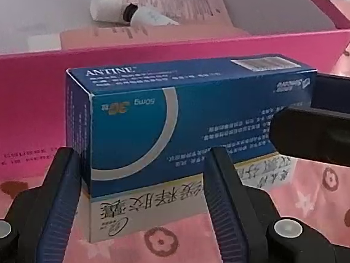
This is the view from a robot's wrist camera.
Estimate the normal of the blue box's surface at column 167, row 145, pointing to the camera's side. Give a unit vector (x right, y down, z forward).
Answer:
[0.50, 0.42, -0.76]
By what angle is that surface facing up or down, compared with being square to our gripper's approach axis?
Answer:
down by 2 degrees
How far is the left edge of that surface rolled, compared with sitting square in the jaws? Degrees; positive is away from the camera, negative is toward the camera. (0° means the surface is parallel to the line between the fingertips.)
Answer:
-25
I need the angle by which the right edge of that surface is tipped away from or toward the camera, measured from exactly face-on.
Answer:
away by 33 degrees
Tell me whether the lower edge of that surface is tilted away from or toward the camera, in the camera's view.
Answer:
away
